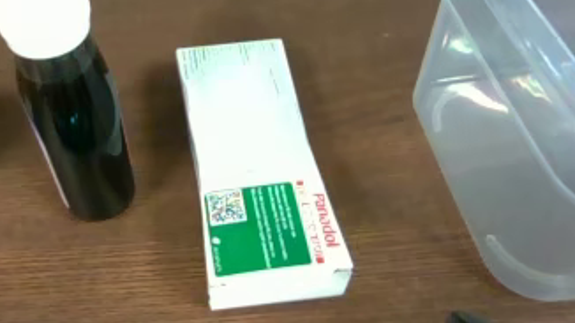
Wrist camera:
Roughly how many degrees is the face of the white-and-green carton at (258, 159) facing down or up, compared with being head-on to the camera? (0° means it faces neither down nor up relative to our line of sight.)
36 degrees up
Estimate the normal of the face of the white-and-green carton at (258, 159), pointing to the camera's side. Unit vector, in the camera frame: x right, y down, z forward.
x=0.07, y=-0.59, z=-0.80
